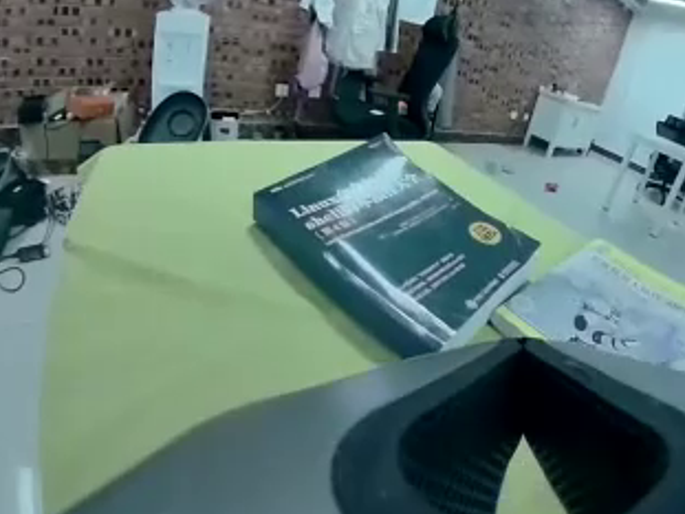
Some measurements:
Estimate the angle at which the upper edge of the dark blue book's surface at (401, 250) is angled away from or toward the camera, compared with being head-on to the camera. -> 45 degrees away.
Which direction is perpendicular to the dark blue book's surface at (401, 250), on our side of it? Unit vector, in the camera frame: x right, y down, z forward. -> x=-0.02, y=-0.68, z=-0.73
